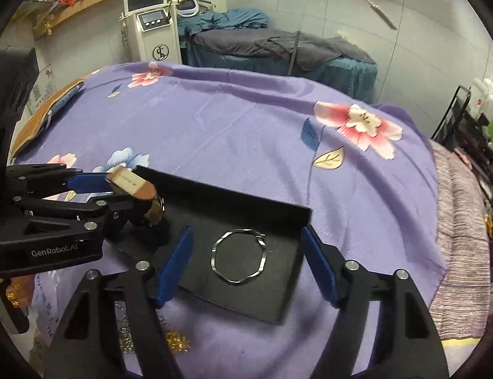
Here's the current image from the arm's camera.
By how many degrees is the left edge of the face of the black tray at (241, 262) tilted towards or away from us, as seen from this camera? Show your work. Normal (right, down, forward): (-0.07, -0.61, -0.79)
Result: 5 degrees away from us.
